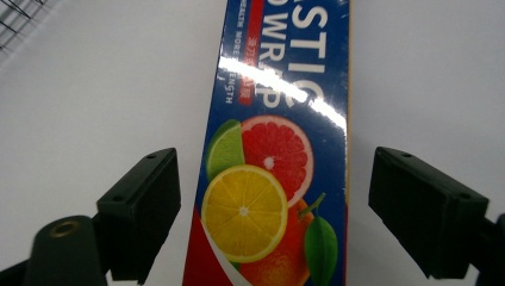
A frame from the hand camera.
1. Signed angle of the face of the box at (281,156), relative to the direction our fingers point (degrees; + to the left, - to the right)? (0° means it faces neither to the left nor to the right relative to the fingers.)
6
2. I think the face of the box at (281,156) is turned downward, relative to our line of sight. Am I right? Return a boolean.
false
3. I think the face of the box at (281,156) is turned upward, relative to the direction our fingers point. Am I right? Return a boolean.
true
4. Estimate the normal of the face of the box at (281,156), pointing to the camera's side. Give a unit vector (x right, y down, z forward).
(-0.08, -0.24, -0.97)
